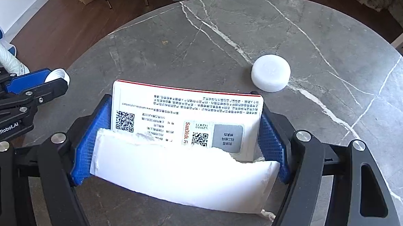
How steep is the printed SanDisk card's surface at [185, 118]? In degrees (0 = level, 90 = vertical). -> 36°.
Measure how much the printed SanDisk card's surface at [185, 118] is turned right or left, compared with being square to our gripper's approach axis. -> 9° left.
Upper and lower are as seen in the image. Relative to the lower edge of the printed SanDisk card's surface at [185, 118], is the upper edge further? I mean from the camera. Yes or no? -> No.
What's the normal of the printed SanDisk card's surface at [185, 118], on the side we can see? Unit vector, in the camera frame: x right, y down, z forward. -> [-0.04, 0.16, -0.99]
